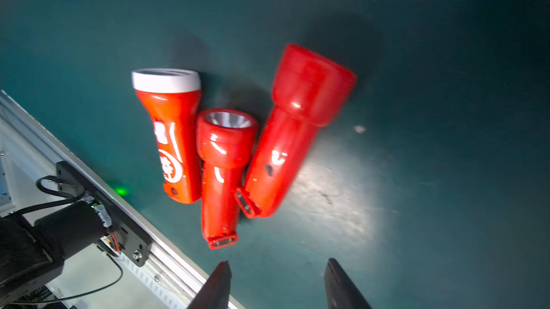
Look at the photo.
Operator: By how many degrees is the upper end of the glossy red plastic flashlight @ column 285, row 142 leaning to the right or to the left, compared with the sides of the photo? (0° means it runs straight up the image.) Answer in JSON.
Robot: {"direction": "right", "degrees": 23}
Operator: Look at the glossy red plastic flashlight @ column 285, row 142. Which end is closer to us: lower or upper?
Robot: upper
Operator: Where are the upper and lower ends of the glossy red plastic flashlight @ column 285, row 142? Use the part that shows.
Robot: column 323, row 56 and column 252, row 219
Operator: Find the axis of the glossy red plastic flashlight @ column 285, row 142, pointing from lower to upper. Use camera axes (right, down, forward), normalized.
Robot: [0.37, -0.82, -0.44]
